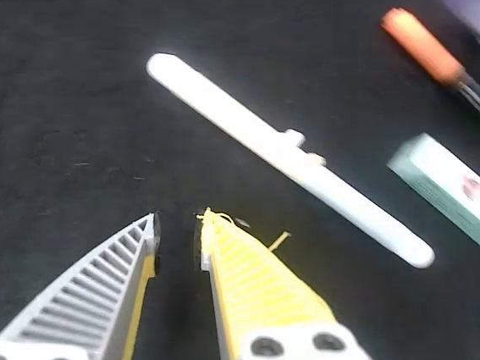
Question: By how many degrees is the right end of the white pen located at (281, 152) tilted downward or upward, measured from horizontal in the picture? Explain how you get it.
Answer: Ends: right (432, 262); left (151, 56)
Result: 36° downward.

